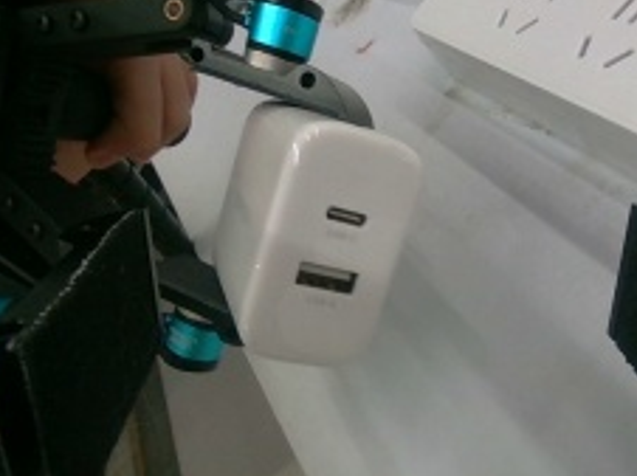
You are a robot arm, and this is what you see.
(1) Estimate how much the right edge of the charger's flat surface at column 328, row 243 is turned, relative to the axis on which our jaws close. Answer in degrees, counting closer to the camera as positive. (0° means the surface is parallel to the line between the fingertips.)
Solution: -12
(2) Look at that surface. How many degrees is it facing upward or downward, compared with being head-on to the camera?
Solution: downward by 15 deg
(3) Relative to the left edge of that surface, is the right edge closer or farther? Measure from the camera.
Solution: farther
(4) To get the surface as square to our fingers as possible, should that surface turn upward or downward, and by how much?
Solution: 0 deg
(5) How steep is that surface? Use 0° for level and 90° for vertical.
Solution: 75 deg
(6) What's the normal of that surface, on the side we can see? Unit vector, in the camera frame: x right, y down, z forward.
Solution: x=0.19, y=0.25, z=-0.95
